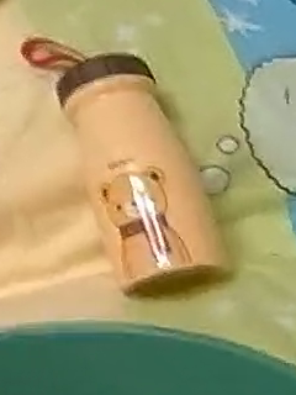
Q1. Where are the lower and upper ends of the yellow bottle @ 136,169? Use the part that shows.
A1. 173,285 and 92,56

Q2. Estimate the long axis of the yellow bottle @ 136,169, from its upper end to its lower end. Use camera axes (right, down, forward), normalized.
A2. (0.26, 0.89, -0.36)

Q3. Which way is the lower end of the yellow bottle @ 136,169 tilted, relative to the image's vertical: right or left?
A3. Right

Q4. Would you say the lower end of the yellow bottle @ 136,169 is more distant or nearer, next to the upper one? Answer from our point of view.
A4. Nearer

